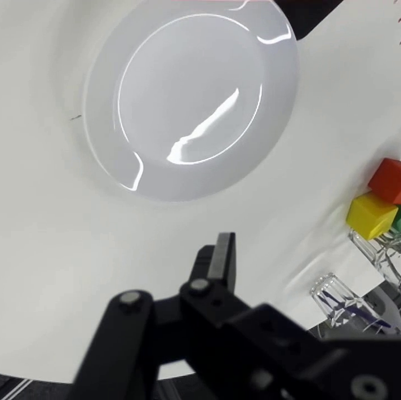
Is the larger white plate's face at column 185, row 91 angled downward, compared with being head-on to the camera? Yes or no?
Yes
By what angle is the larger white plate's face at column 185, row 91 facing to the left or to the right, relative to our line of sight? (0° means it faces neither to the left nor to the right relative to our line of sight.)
Right by 24°
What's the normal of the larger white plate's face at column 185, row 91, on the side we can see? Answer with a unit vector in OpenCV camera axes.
[0.42, 0.56, -0.71]
